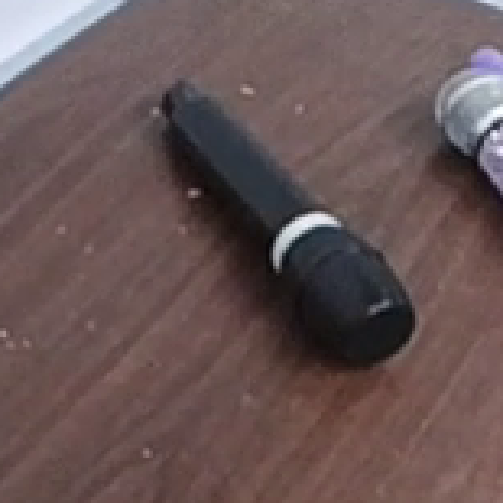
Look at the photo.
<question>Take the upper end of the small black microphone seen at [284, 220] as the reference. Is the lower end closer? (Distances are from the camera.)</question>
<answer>Yes</answer>
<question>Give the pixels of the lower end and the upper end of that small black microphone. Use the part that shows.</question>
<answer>[398, 351] and [165, 92]</answer>
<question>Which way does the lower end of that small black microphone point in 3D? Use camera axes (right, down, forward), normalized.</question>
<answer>x=0.41, y=0.52, z=-0.75</answer>
